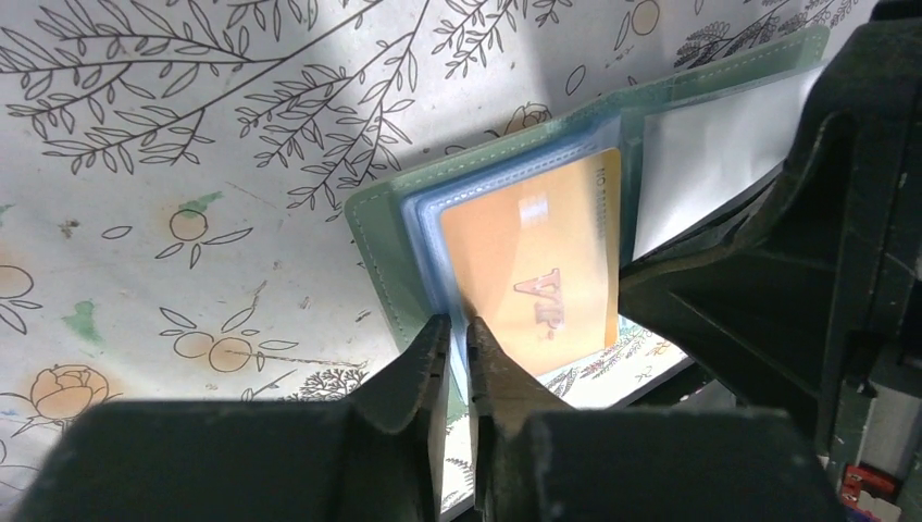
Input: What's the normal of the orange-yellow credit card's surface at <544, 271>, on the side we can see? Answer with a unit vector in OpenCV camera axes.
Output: x=0.33, y=0.49, z=-0.81
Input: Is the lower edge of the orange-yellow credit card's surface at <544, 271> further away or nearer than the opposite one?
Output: further away
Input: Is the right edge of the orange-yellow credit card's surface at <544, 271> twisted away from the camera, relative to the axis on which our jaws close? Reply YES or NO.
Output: YES
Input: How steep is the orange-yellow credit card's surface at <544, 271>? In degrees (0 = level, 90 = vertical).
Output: 3°
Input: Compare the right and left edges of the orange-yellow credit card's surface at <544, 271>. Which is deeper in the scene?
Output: right
